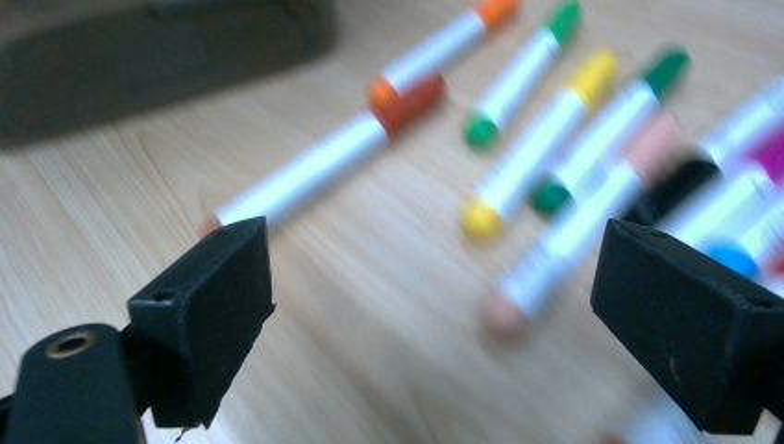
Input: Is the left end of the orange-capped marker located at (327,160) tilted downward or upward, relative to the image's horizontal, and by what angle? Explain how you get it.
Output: Ends: left (206,239); right (445,84)
Result: Down by 33 deg.
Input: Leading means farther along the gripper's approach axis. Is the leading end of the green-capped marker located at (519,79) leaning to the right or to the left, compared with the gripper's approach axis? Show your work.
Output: Ends: upper (578,3); lower (469,144)
Axis, lower to upper (right, down, forward): x=0.58, y=-0.72, z=0.38
Fingers: x=-0.01, y=-0.31, z=0.95
Result: Right.
